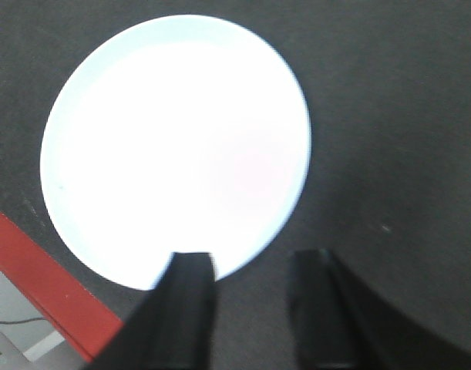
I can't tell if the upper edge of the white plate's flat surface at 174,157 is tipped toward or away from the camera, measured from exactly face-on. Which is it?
away
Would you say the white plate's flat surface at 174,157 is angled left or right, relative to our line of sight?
left
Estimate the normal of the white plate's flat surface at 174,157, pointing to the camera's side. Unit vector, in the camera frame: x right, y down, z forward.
x=-0.22, y=-0.21, z=-0.95
